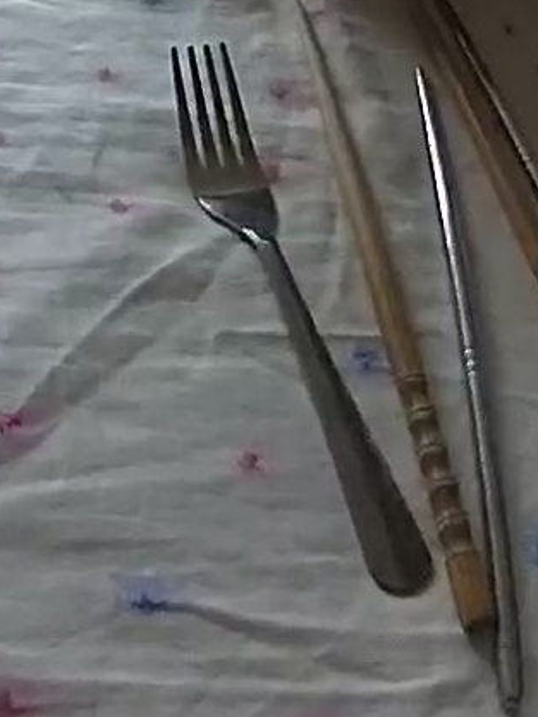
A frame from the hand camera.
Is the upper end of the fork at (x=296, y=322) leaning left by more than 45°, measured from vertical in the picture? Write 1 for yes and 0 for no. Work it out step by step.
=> Ends: upper (x=174, y=47); lower (x=416, y=592)
Result: 0
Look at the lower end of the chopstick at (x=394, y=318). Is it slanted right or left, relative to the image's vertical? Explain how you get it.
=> Ends: lower (x=478, y=634); upper (x=296, y=0)
Result: Right
